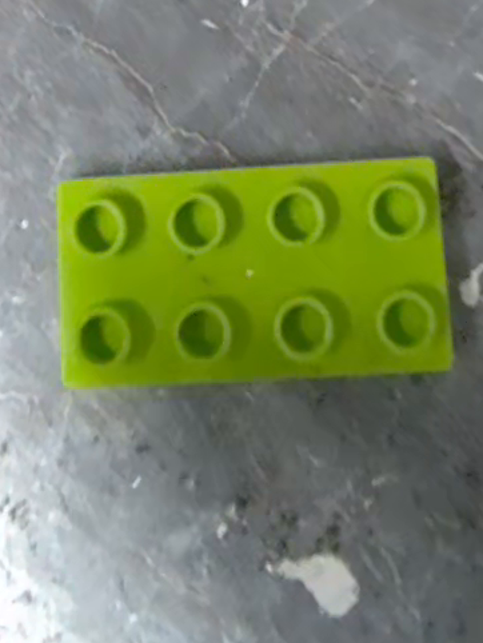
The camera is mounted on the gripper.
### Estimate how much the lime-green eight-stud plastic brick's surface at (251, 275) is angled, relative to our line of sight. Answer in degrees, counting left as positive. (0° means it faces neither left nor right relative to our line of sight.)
0

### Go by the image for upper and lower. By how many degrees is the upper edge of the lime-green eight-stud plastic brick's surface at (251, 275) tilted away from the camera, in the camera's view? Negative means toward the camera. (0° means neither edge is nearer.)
-5

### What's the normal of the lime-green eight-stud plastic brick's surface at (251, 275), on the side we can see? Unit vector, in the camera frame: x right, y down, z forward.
[0.00, 0.13, -0.99]

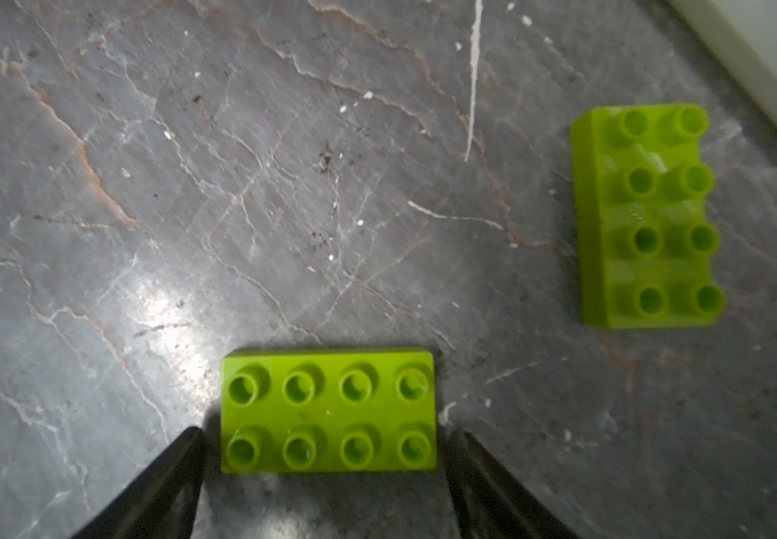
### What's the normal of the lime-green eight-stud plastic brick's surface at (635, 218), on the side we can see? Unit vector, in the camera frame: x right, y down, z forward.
[0.13, -0.07, -0.99]

